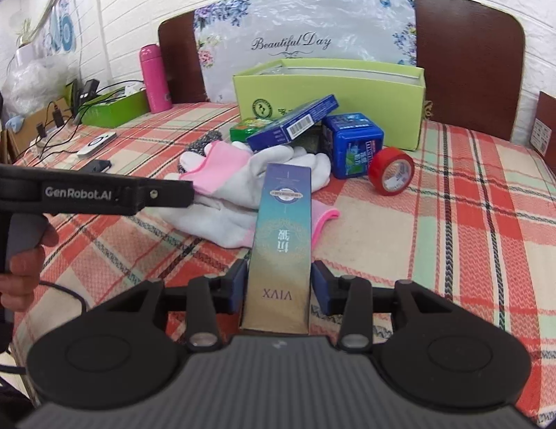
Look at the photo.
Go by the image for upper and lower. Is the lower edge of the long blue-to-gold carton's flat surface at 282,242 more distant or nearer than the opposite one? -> nearer
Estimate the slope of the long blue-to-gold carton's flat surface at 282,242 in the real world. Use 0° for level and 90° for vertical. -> 10 deg
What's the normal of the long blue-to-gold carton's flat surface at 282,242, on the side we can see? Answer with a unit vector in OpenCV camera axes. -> (0.01, -0.65, -0.76)
